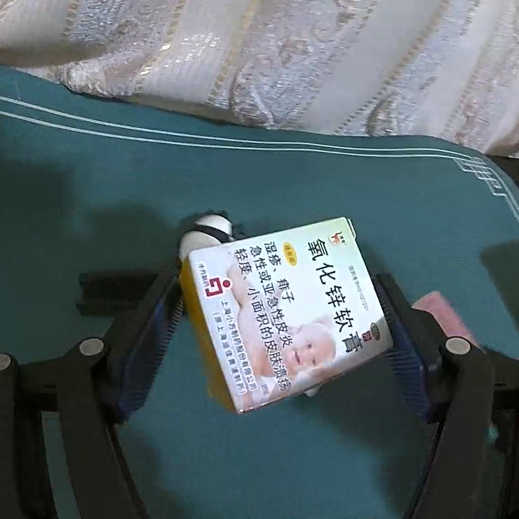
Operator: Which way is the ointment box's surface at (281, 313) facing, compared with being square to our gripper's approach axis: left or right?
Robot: Right.
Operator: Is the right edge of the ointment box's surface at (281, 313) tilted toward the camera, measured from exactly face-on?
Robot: No.
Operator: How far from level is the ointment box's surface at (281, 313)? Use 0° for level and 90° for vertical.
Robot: 24 degrees.
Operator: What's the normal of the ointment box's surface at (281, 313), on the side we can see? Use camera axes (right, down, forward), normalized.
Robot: [0.15, -0.22, -0.97]
